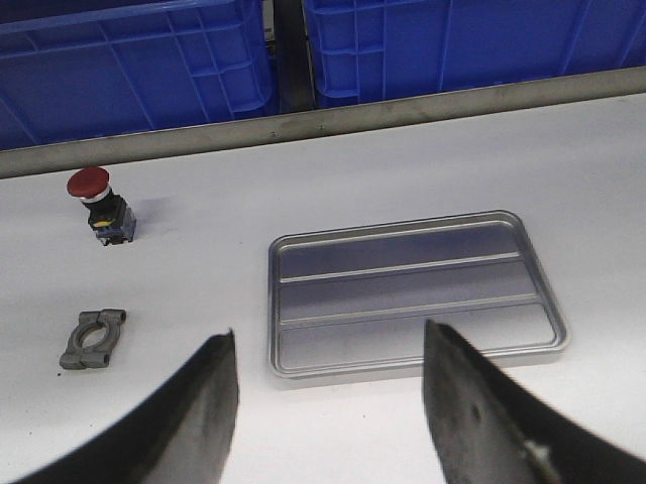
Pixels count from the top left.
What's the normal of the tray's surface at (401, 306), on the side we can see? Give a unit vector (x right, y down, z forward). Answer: (-0.12, -0.65, -0.75)
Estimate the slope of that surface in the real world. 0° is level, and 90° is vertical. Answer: 0 degrees.
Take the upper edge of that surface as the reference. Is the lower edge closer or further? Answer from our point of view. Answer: Closer.
